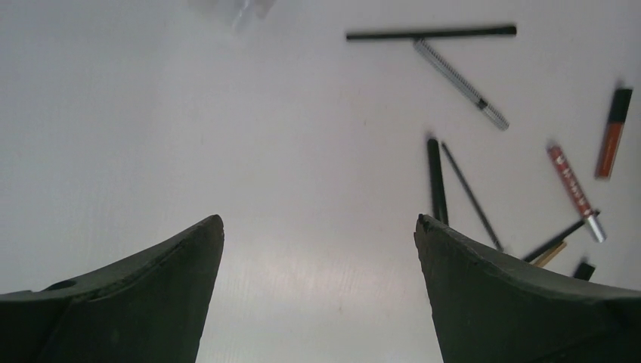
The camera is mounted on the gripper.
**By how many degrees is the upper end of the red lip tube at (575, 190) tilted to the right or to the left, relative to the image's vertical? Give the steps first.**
Ends: upper (550, 142); lower (602, 242)
Result: Left by 28 degrees

